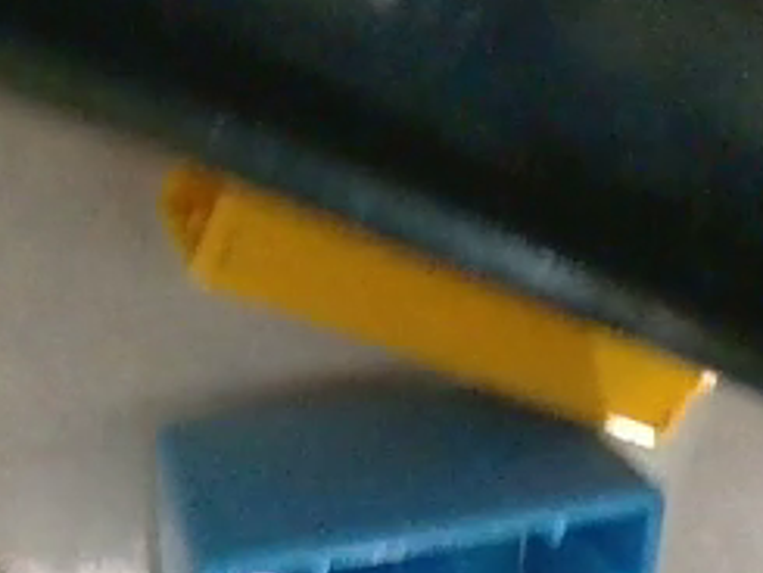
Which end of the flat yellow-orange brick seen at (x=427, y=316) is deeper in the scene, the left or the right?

Right.

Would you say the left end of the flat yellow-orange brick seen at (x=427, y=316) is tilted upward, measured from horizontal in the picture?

Yes.

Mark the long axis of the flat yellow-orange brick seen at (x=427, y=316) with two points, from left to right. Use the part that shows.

(x=152, y=212) and (x=699, y=419)

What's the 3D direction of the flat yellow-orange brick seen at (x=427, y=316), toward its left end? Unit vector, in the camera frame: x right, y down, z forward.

[-0.85, -0.33, -0.41]

